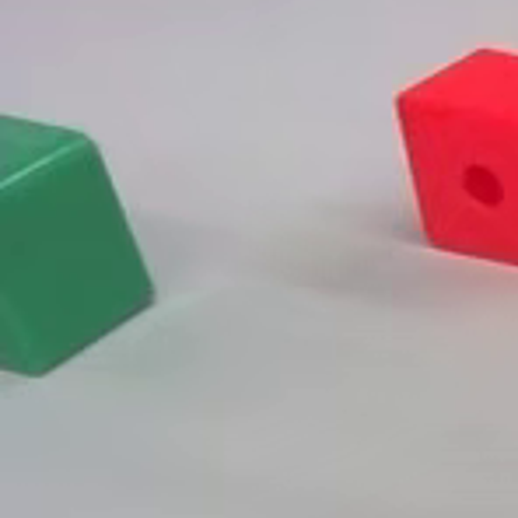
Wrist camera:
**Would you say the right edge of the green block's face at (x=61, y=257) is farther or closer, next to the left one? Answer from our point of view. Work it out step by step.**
Normal (right, down, forward): (0.78, 0.11, -0.62)
Result: farther

